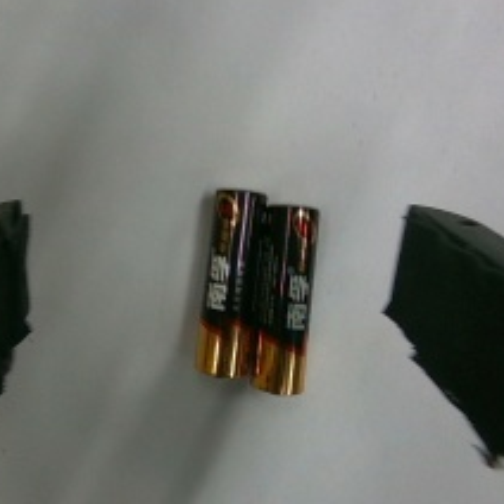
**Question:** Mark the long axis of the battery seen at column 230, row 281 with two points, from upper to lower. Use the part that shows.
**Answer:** column 237, row 190 and column 222, row 376

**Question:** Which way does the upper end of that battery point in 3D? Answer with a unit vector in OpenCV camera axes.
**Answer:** x=0.08, y=-1.00, z=-0.04

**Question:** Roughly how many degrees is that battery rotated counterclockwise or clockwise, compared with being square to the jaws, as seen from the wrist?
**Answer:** CW by 5 degrees

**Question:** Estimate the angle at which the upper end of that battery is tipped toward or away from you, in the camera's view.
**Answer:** Toward by 6 degrees

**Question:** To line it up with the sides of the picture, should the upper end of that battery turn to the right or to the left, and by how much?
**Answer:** Turn it left by 5 degrees

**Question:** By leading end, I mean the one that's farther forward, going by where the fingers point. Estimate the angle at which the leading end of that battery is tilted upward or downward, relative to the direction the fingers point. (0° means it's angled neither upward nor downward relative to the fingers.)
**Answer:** Up by 72 degrees

